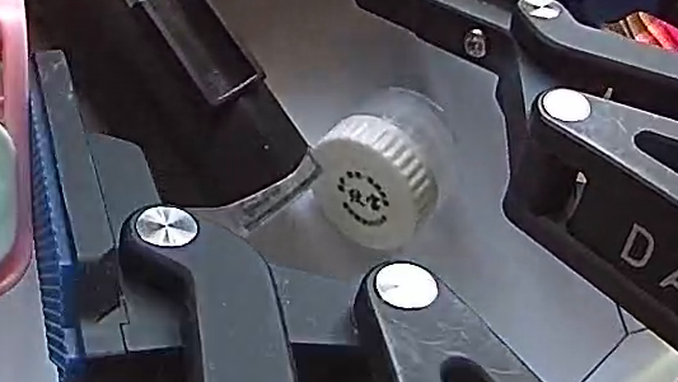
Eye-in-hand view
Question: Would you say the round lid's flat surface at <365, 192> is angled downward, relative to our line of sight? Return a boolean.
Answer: True

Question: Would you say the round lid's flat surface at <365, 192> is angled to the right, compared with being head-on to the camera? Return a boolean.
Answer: False

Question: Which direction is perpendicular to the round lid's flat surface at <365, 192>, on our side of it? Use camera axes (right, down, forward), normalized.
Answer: [-0.56, 0.56, -0.60]

